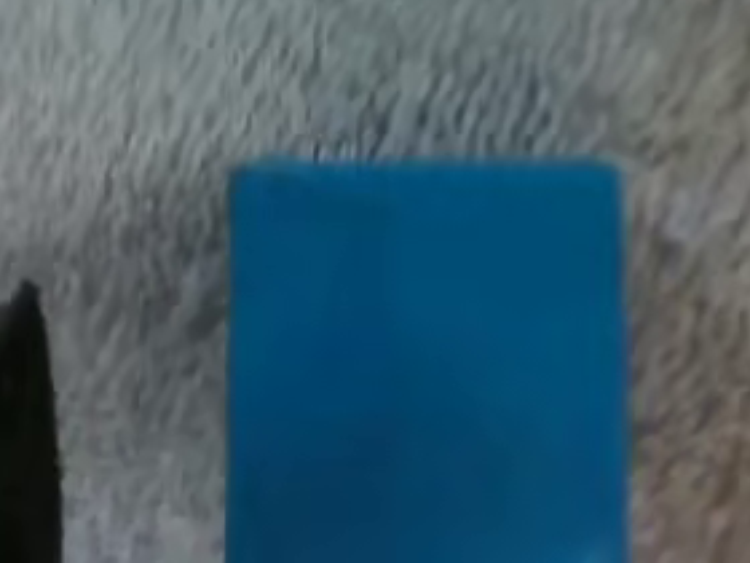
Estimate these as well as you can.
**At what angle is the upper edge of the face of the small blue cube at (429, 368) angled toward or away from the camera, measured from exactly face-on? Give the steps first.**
Normal (right, down, forward): x=-0.01, y=0.06, z=-1.00
Result: 7° toward

